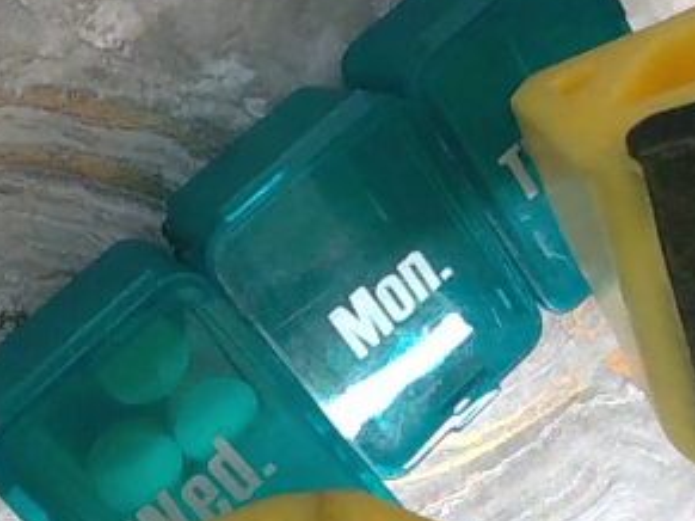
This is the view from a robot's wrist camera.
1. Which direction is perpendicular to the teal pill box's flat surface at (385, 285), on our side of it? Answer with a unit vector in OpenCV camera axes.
(0.40, 0.16, -0.90)
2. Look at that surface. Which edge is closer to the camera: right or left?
Left
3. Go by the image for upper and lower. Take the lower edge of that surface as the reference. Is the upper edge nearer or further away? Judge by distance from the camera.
Nearer
